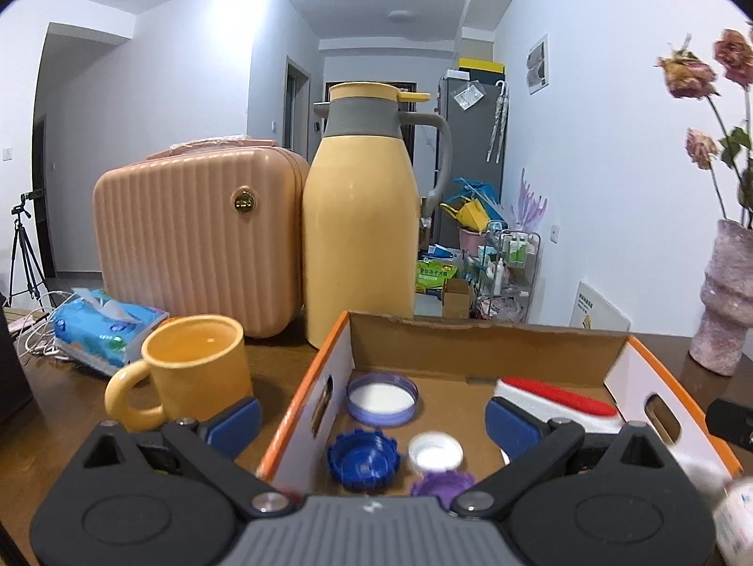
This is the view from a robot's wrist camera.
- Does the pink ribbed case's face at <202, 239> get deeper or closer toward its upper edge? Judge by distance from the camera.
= Closer.
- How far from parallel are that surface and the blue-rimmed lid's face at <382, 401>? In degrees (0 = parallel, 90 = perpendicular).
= 89 degrees.
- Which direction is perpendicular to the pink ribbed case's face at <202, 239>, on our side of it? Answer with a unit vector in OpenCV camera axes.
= (-0.04, 0.32, -0.95)
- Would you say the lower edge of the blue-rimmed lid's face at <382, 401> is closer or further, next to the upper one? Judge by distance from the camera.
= Closer.
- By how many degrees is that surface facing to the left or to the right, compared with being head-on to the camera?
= Right by 1 degree.
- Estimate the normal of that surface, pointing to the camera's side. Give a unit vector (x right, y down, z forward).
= (0.00, -0.94, -0.33)
